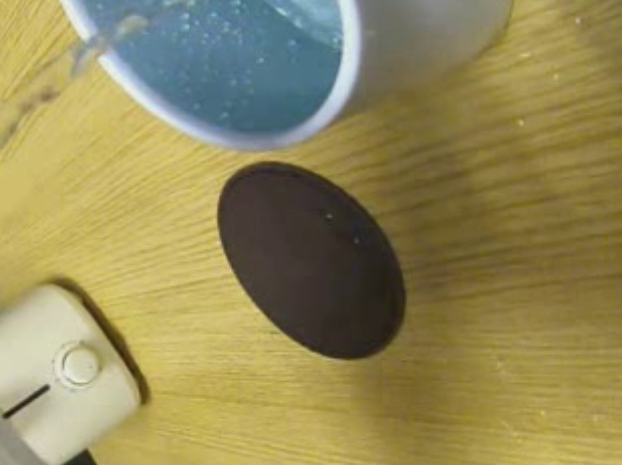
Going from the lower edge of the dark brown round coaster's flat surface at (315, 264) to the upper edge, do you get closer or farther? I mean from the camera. Closer.
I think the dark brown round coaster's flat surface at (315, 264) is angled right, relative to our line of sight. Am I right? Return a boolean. False
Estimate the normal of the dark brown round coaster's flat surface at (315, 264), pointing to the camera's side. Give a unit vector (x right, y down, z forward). x=-0.57, y=0.42, z=-0.70
